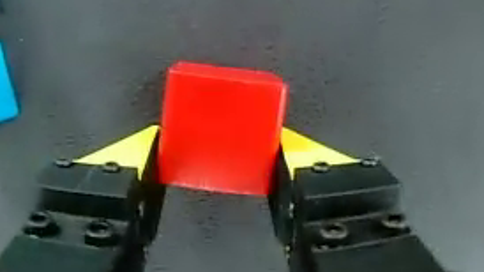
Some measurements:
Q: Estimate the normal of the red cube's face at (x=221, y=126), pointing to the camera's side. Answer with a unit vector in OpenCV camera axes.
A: (-0.01, 0.25, -0.97)
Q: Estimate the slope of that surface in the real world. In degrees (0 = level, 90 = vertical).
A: 2°
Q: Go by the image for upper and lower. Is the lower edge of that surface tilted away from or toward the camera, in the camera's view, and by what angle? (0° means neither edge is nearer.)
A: Away from the camera by 13°
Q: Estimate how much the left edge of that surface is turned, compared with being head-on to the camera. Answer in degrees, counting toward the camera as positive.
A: -4
